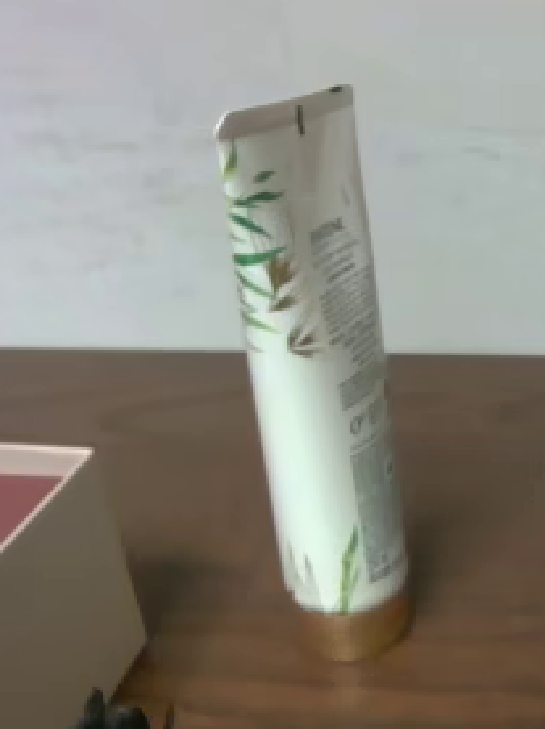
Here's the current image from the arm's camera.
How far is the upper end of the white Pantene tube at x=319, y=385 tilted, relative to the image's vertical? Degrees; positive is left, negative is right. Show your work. Ends: upper x=282, y=88; lower x=355, y=659
Result: 7
